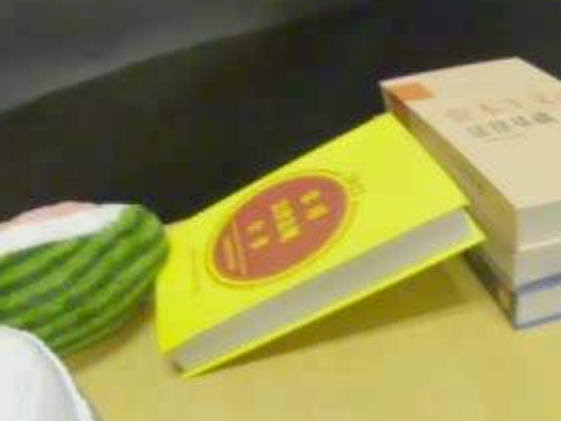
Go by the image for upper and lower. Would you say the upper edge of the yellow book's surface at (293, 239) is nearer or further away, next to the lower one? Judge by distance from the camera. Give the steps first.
Normal (right, down, forward): x=-0.49, y=-0.70, z=-0.51
Result: further away

